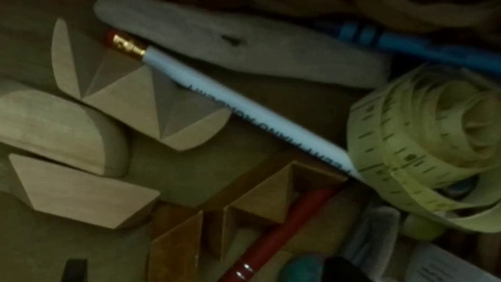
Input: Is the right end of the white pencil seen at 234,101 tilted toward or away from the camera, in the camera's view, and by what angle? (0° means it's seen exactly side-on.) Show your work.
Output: Ends: right 365,175; left 109,32
Axis, left to right (right, down, forward): (0.85, 0.50, 0.16)
Result: away by 6 degrees
